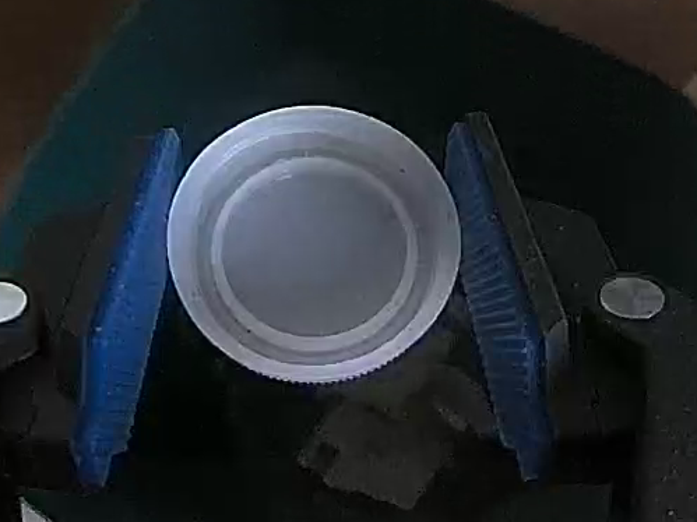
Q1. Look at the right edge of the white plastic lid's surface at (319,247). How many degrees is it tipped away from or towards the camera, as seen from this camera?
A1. 2° towards.

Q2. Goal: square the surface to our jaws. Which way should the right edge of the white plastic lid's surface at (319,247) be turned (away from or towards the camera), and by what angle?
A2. Turn it 3° away from the camera.

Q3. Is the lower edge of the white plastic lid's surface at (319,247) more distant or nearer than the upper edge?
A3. Nearer.

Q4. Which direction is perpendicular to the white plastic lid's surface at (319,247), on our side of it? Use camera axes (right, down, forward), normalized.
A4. [0.00, -0.18, -0.98]

